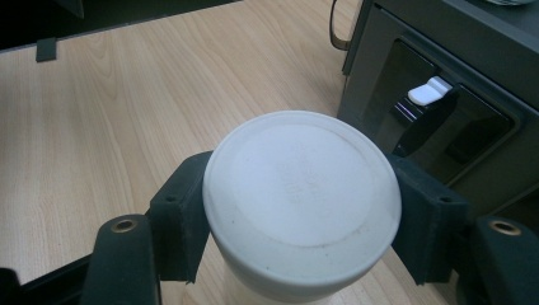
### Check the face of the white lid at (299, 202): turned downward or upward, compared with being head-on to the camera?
Up.

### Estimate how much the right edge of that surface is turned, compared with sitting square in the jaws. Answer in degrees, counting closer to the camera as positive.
-2

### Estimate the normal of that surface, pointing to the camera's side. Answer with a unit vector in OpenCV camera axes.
x=0.05, y=-0.61, z=-0.79

